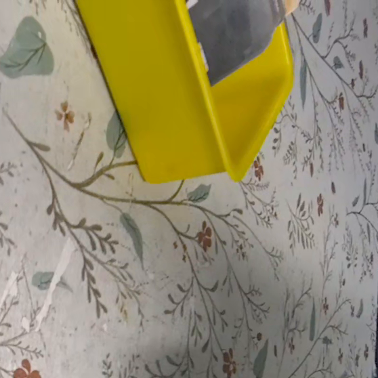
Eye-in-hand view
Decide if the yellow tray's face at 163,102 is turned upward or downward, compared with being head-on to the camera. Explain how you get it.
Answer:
Normal (right, down, forward): (-0.45, 0.52, -0.72)
Result: down
